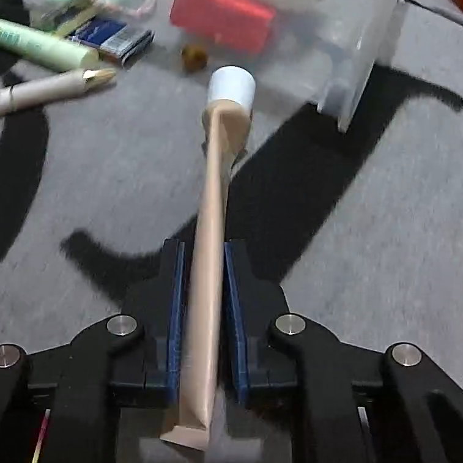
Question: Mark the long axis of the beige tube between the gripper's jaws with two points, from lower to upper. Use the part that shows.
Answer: (184,448) and (233,66)

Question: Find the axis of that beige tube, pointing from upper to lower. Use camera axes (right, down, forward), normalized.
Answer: (-0.08, 0.85, -0.52)

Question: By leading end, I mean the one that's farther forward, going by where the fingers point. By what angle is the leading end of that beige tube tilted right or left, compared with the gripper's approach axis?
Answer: Right by 9 degrees

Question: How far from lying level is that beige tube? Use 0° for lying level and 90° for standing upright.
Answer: 5 degrees

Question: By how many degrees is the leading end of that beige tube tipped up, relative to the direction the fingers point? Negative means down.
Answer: 33

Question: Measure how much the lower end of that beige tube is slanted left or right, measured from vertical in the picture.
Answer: Left by 7 degrees

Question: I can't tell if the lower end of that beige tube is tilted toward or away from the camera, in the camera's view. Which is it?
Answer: Toward the camera

